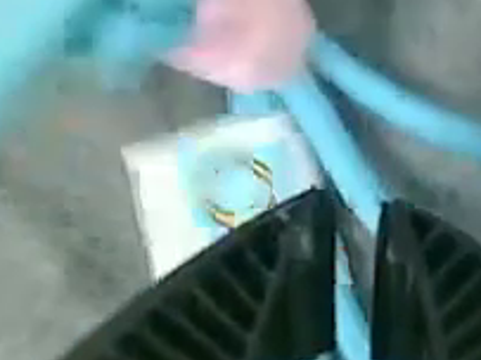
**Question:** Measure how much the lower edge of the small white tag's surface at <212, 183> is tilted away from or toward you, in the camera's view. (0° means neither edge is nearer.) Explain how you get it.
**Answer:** Normal (right, down, forward): [-0.17, 0.00, -0.99]
Result: 0 degrees

